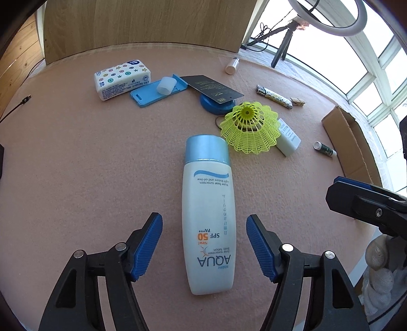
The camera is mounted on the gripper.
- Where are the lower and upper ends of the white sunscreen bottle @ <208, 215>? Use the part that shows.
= <213, 294> and <203, 134>
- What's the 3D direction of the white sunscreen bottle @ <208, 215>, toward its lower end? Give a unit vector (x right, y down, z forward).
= [0.06, 0.92, -0.38]
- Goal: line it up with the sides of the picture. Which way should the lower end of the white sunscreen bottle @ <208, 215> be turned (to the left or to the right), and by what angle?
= turn it left by 4 degrees
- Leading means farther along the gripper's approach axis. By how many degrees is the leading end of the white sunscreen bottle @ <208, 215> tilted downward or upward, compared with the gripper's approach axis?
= up by 55 degrees
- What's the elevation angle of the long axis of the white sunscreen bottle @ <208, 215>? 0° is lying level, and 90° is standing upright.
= 2 degrees
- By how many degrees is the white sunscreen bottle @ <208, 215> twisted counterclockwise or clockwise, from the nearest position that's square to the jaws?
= CCW by 4 degrees
